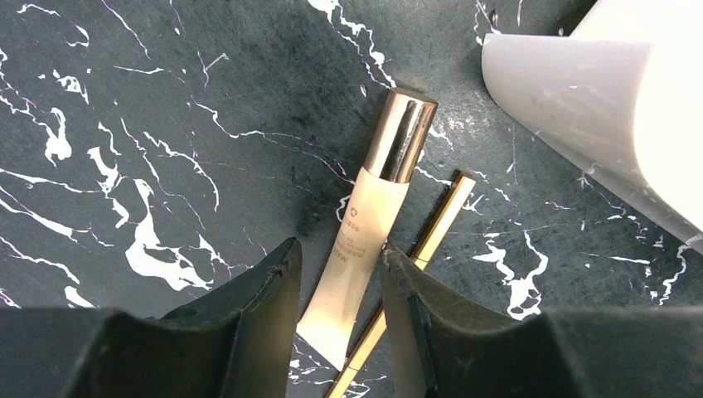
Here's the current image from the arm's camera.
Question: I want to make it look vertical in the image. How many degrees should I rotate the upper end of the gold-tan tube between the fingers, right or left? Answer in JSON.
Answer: {"turn": "left", "degrees": 21}

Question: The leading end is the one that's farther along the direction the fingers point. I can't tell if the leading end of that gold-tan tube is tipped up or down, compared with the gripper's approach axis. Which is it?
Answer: Up

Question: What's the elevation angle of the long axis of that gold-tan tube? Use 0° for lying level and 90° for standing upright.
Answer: 1 deg

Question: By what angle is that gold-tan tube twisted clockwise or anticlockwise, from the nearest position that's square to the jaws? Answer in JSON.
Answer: {"direction": "clockwise", "degrees": 19}

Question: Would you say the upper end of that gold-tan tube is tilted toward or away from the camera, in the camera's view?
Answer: Toward

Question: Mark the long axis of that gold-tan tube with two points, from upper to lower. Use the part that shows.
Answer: (416, 92) and (312, 358)

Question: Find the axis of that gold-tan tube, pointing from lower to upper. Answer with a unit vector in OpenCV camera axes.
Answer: (0.31, -0.86, -0.41)

